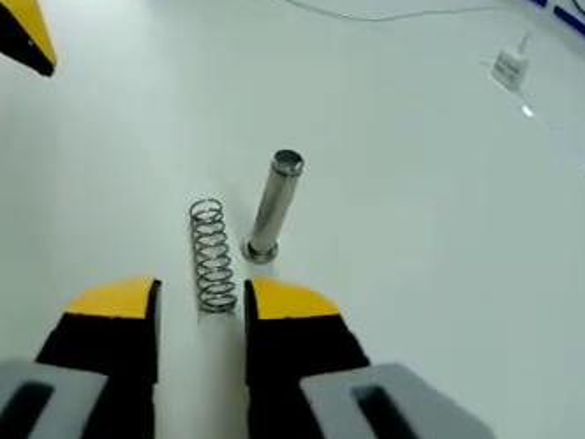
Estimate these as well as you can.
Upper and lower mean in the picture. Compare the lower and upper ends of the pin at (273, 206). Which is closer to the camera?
Upper

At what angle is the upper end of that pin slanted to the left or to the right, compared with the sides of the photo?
Right by 17°

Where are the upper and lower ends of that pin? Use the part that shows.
(290, 150) and (255, 263)

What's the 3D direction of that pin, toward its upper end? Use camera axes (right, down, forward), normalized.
x=0.23, y=-0.61, z=-0.76

